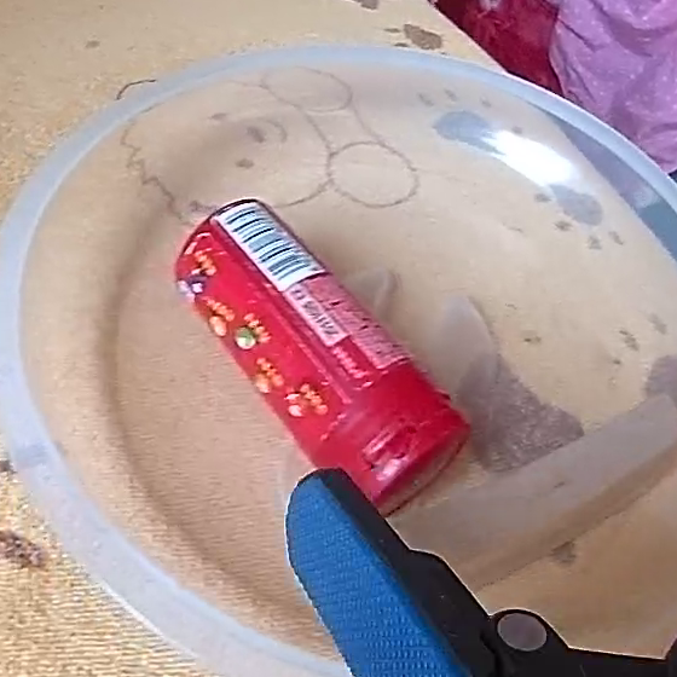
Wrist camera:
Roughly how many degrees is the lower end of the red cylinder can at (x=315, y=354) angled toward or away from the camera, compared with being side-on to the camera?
28 degrees toward the camera
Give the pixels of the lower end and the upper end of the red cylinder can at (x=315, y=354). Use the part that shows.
(x=423, y=487) and (x=200, y=224)
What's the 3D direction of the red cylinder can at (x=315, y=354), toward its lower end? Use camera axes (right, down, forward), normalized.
(0.61, 0.66, -0.45)
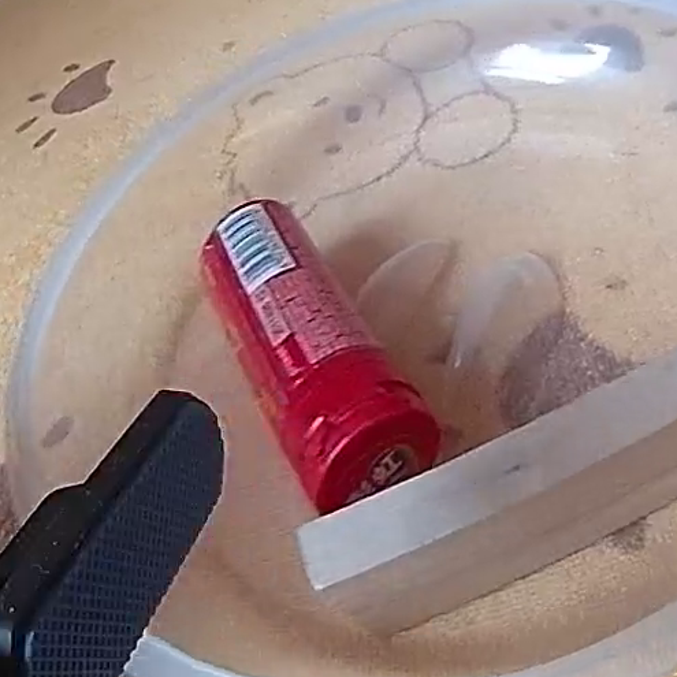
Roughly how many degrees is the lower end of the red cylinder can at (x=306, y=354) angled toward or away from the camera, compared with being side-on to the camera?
45 degrees toward the camera
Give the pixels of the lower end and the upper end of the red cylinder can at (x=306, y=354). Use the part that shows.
(x=388, y=494) and (x=230, y=210)
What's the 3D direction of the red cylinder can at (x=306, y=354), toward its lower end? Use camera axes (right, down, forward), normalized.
(0.38, 0.63, -0.68)
